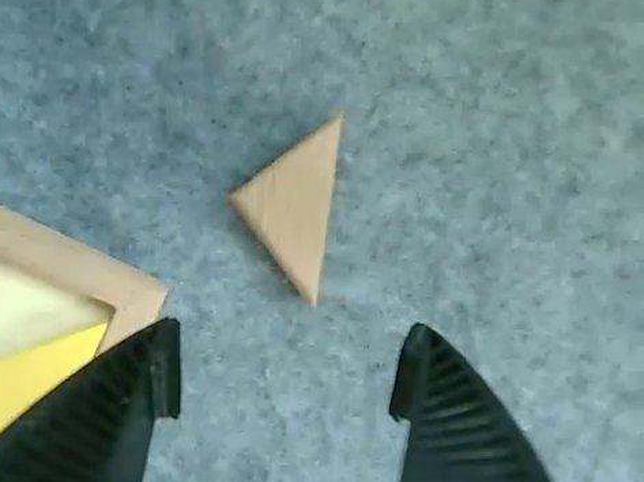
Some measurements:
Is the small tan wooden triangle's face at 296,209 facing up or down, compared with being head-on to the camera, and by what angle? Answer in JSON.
{"direction": "none", "degrees": 0}
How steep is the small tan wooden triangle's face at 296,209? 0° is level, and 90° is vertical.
1°
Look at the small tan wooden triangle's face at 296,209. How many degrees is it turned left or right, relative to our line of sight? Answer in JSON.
{"direction": "right", "degrees": 11}
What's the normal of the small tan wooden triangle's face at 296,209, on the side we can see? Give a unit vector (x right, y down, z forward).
(0.22, 0.05, -0.97)
